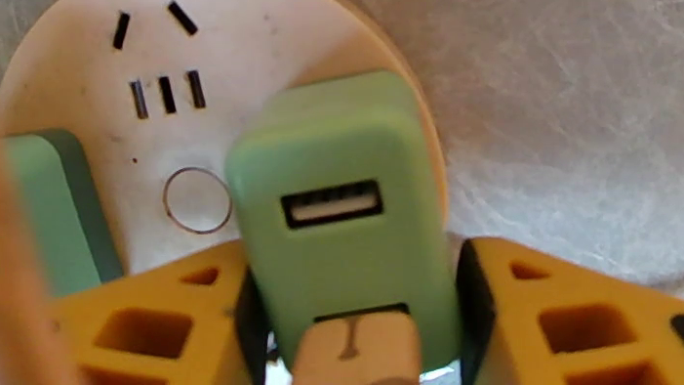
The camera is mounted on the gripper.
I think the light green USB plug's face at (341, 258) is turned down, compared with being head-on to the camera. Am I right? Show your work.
Normal (right, down, forward): (-0.01, 0.28, -0.96)
Result: yes

